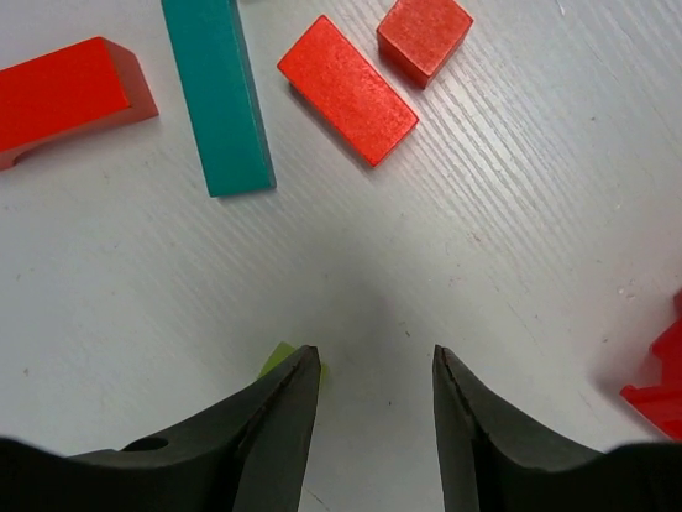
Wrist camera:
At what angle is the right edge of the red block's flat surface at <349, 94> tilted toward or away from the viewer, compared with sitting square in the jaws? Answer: 0°
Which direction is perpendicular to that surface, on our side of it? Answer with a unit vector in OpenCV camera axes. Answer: x=-0.12, y=0.16, z=-0.98
